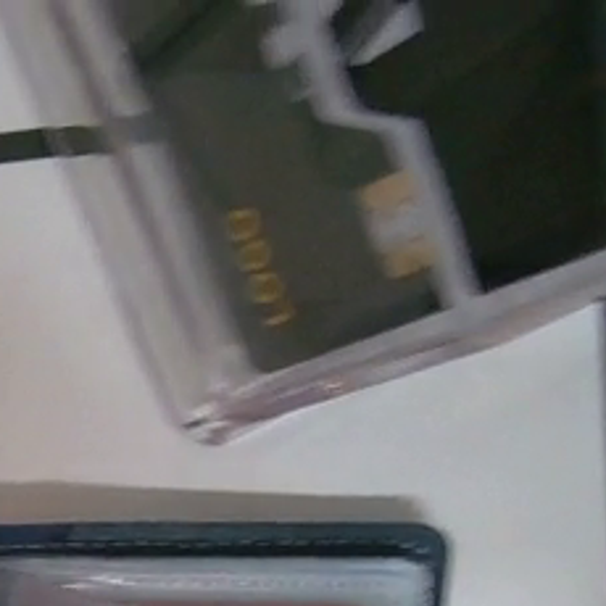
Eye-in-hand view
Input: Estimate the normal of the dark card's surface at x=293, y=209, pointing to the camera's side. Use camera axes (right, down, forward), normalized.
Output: (-0.55, 0.23, -0.80)
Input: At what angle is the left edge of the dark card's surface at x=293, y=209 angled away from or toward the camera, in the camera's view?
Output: Away from the camera by 34°.
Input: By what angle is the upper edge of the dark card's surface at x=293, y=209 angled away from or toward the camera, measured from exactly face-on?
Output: Toward the camera by 12°.
